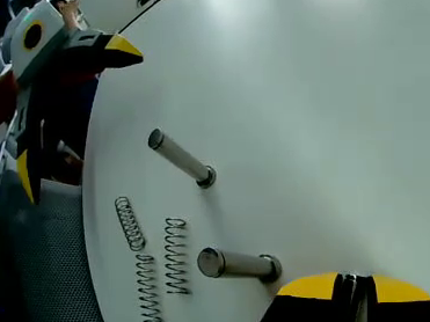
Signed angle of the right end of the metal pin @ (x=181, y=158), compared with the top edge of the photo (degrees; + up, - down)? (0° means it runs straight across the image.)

-38

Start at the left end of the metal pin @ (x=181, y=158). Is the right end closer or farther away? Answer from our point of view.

farther away

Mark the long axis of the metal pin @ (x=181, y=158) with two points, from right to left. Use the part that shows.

(x=213, y=183) and (x=150, y=133)

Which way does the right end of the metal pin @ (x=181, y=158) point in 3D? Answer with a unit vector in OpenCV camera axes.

(0.50, 0.42, 0.75)

